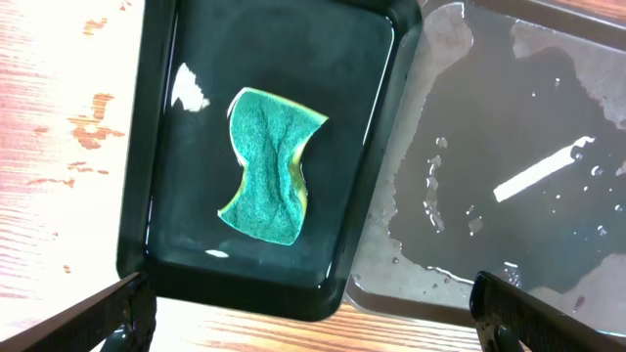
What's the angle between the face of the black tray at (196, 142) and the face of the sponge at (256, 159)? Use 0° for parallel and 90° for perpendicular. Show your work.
Normal (right, down, forward): (0.06, 0.23, -0.97)
Other normal: (0.06, 0.25, -0.97)
Result: 1°
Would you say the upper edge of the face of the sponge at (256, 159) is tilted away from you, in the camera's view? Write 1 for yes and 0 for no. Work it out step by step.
Normal (right, down, forward): (0.06, 0.25, -0.97)
Result: 0
